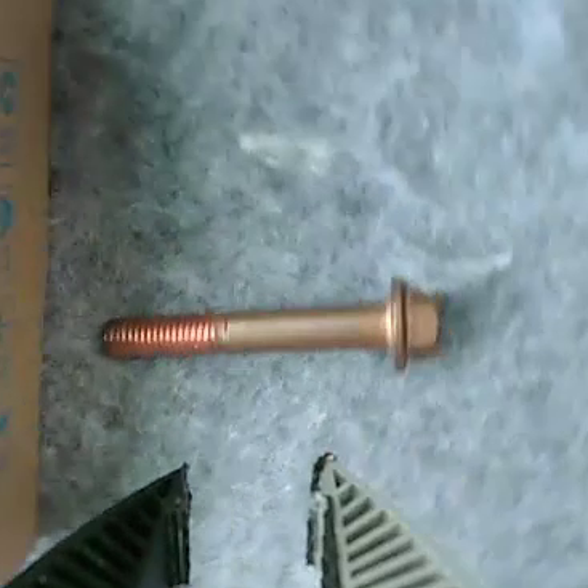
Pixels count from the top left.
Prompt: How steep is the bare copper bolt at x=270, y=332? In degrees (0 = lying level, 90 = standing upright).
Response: 9°

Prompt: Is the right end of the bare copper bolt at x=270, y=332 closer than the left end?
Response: yep

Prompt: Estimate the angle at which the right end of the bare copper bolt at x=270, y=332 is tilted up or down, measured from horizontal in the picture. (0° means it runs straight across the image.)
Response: 2° up

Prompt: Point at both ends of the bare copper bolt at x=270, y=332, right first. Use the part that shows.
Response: x=441, y=326 and x=103, y=337

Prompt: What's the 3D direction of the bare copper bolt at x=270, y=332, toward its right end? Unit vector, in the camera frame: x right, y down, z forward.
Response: [0.97, -0.04, -0.23]

